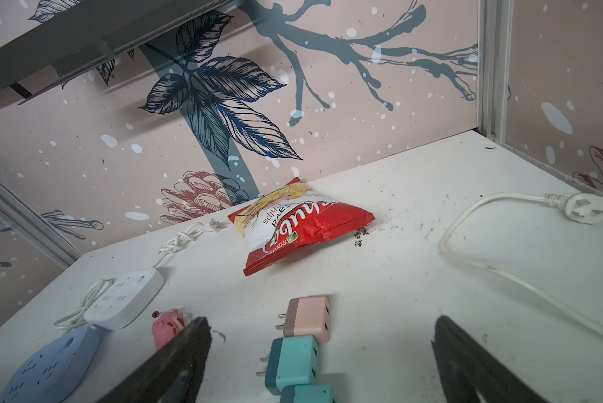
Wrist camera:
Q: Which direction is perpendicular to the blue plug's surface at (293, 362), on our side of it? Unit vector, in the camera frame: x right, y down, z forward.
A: [-0.28, -0.81, -0.51]
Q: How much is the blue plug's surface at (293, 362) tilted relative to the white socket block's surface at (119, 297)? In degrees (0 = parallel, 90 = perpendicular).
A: 4°
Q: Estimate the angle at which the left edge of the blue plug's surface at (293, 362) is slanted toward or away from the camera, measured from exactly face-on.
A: 20° away
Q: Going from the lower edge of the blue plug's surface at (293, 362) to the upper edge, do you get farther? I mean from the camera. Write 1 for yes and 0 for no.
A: 1
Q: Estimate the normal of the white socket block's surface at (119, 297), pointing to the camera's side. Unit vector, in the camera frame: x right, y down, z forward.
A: [-0.35, -0.80, -0.49]
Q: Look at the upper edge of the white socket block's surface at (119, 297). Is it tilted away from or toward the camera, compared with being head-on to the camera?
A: away
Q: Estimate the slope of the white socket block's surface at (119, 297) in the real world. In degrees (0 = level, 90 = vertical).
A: 1°
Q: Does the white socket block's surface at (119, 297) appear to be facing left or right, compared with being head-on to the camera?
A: left
